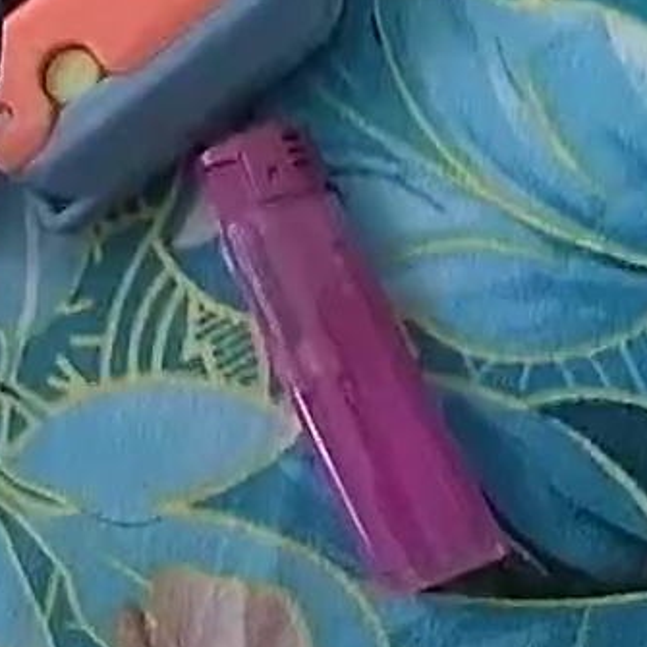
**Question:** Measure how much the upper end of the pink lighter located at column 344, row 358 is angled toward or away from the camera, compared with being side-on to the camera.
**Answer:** 14 deg away

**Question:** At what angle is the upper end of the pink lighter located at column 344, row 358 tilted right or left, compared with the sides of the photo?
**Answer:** 25 deg left

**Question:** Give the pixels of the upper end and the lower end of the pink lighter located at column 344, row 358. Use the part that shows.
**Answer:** column 247, row 128 and column 453, row 580

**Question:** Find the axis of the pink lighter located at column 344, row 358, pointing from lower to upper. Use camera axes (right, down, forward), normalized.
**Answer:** (-0.36, -0.90, 0.26)

